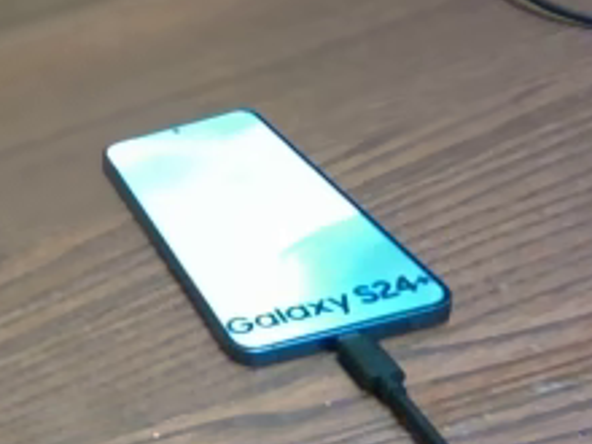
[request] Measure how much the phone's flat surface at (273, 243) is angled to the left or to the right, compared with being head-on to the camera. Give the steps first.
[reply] Normal (right, down, forward): (-0.01, -0.80, -0.60)
Result: 2 degrees left
